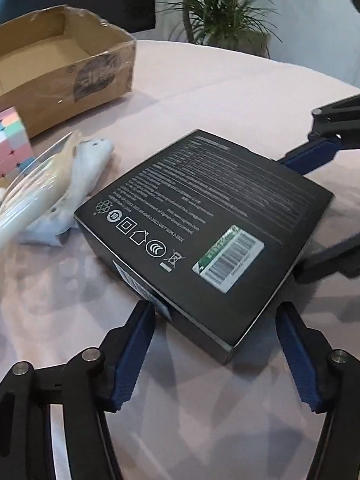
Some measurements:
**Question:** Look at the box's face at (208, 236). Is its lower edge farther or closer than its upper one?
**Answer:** closer

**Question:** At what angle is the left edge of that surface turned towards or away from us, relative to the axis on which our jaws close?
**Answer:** towards us by 1 degree

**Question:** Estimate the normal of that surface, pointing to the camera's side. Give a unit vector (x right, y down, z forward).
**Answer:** x=-0.07, y=-0.57, z=-0.82

